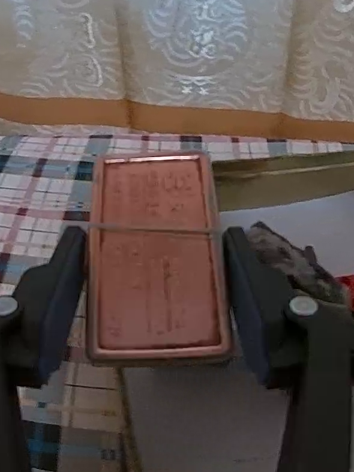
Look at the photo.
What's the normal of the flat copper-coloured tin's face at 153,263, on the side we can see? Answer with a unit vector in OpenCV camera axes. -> (0.00, -0.46, -0.89)
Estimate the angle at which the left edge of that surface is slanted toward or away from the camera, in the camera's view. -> 3 degrees away from the camera
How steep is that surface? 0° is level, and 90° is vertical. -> 16 degrees
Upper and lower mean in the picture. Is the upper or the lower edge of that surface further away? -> the upper edge
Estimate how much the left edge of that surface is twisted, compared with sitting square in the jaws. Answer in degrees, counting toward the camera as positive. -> -4
